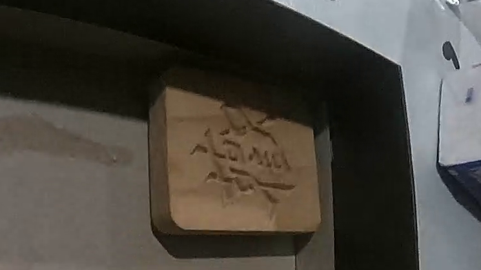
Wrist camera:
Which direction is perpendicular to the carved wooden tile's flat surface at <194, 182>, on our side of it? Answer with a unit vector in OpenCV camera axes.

x=0.60, y=-0.26, z=-0.76

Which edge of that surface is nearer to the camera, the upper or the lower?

Lower

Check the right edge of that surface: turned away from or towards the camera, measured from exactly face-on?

Away

